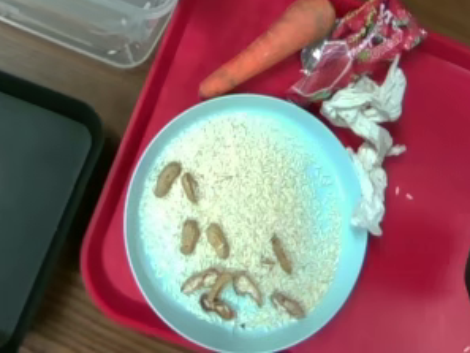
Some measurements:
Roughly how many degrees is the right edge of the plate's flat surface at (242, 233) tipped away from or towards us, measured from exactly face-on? 14 degrees away
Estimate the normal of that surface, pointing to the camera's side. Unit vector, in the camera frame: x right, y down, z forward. (0.22, -0.04, -0.97)
